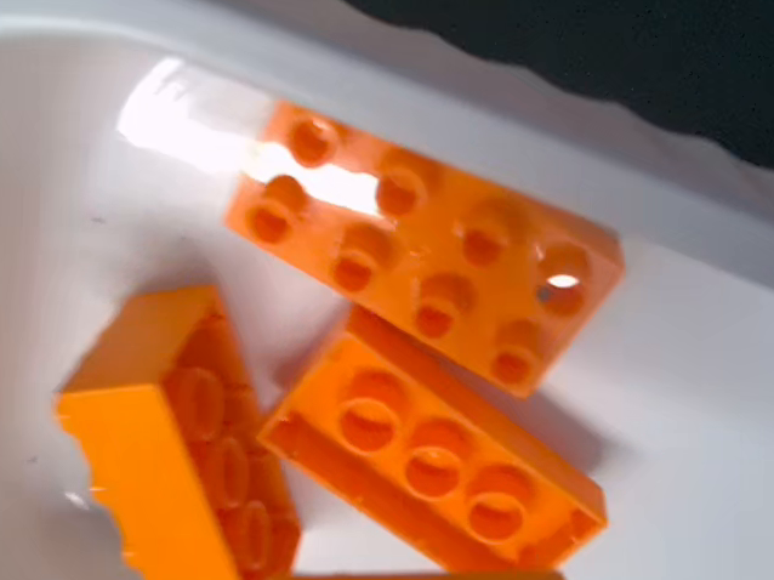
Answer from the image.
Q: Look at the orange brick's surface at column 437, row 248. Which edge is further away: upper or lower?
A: Lower
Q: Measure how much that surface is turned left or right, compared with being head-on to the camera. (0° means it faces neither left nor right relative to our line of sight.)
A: 6 degrees left
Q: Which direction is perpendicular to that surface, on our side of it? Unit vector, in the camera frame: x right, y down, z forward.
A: [-0.15, 0.46, -0.88]
